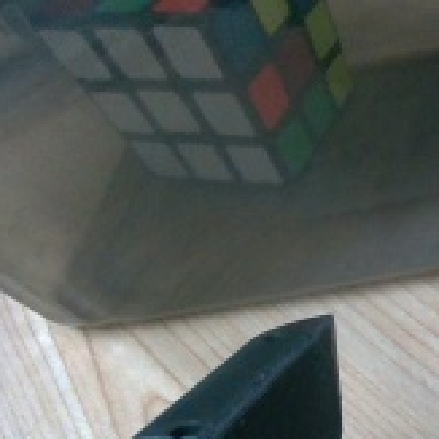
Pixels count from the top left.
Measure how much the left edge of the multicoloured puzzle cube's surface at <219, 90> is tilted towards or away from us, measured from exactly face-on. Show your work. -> Normal (right, down, forward): x=-0.16, y=0.73, z=-0.66
Result: 13° away
